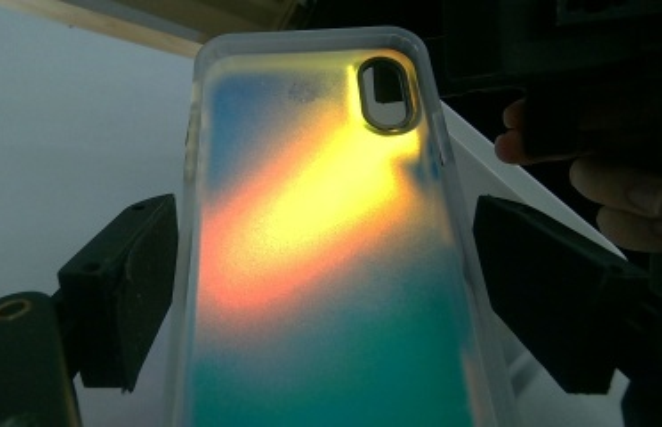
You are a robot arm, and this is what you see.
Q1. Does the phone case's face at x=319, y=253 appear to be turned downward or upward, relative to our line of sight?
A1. upward

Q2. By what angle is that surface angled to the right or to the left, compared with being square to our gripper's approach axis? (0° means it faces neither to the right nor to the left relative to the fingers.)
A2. to the left by 1°

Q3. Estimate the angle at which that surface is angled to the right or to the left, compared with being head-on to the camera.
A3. to the right by 4°

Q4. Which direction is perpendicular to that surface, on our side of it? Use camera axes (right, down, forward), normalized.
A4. (0.09, -0.43, -0.90)

